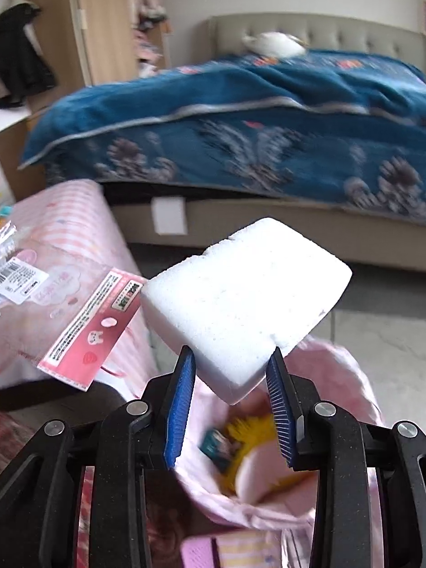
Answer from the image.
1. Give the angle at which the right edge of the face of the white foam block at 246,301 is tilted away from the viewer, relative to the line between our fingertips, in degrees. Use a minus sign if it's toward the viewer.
5
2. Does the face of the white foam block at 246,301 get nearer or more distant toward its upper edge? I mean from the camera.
More distant.
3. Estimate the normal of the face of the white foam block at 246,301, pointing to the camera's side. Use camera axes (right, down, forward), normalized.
[0.04, -0.66, -0.75]
